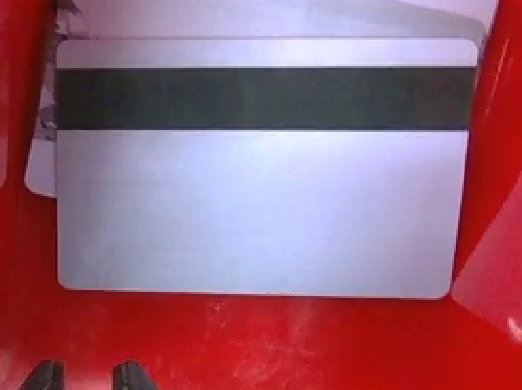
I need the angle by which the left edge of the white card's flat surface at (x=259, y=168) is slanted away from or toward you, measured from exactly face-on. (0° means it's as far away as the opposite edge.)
Toward by 5 degrees.
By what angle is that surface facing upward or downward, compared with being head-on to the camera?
Down by 6 degrees.
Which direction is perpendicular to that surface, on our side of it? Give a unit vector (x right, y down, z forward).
x=0.09, y=0.14, z=-0.99
